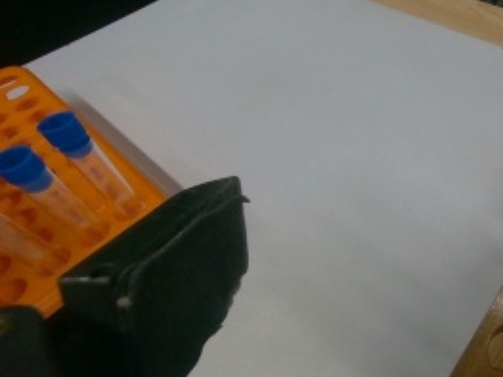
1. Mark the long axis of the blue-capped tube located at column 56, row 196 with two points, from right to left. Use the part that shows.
column 99, row 238 and column 6, row 150
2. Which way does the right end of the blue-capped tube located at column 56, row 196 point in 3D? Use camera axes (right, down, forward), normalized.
x=0.18, y=0.56, z=0.81
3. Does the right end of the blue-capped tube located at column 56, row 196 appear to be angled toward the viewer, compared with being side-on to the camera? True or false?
False
